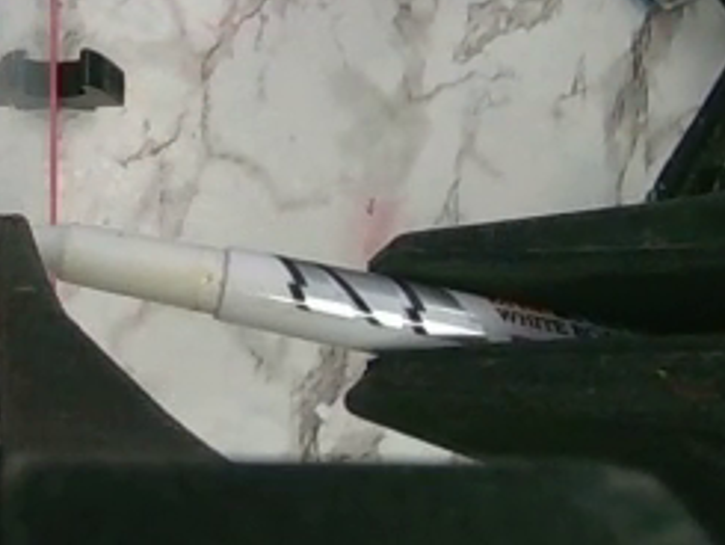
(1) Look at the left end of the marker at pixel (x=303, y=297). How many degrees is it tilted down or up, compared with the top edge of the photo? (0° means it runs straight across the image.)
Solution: 9 deg up
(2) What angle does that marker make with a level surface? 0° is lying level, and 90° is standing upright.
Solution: 28 deg
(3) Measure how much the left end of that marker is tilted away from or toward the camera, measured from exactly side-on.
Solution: 8 deg toward the camera
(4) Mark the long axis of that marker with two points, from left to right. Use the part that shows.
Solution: (x=32, y=254) and (x=609, y=345)
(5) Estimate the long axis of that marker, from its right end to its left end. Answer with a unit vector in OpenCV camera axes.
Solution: [-0.98, -0.13, -0.17]
